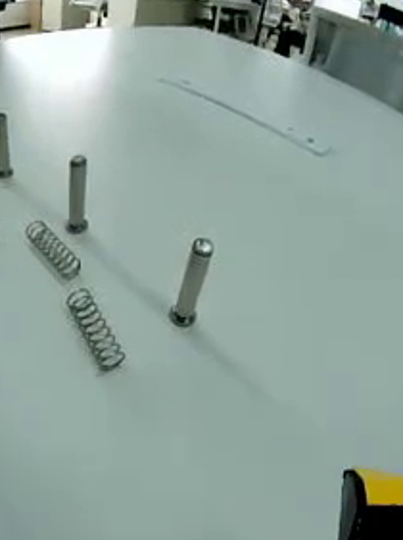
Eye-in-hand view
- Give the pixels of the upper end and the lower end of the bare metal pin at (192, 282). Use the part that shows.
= (204, 238) and (179, 325)
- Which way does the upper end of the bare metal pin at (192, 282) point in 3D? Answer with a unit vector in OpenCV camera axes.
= (0.22, -0.73, -0.64)
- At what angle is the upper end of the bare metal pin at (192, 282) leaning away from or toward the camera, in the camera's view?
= 43° toward
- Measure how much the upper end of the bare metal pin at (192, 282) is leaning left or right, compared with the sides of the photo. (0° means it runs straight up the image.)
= 16° right
